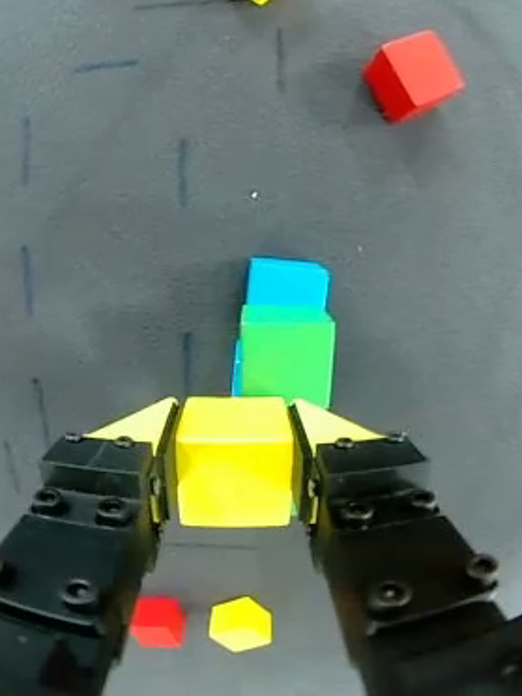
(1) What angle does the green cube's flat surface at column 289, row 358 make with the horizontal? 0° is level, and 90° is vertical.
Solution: 1°
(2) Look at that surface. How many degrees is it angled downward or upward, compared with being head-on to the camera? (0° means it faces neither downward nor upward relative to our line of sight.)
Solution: 18° downward
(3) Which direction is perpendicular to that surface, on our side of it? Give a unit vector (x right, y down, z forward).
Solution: x=0.04, y=0.28, z=-0.96
